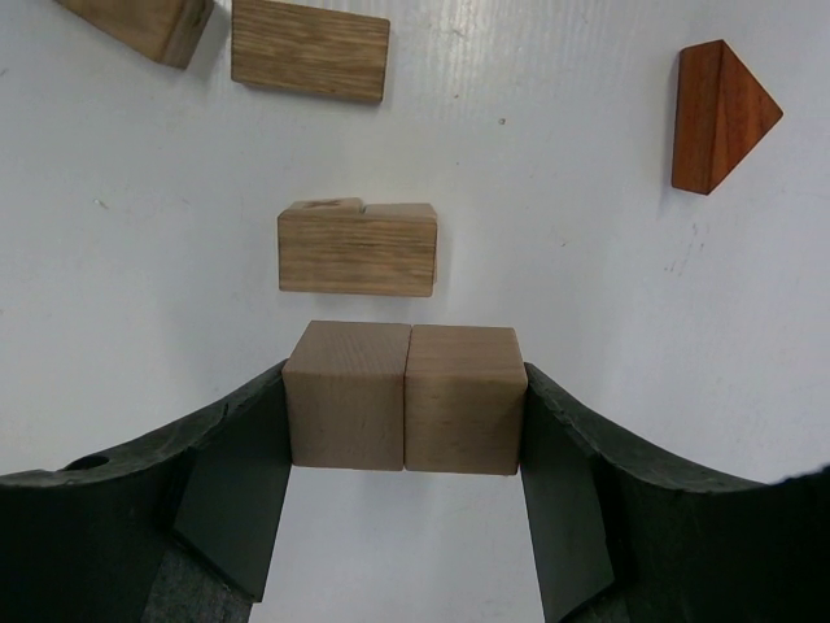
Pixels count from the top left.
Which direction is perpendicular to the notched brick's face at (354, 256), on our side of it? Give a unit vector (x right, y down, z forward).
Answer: (0.08, 0.32, -0.95)
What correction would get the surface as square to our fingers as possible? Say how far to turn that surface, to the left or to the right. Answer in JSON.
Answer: {"turn": "left", "degrees": 7}
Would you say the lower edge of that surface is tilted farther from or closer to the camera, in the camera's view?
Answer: Farther
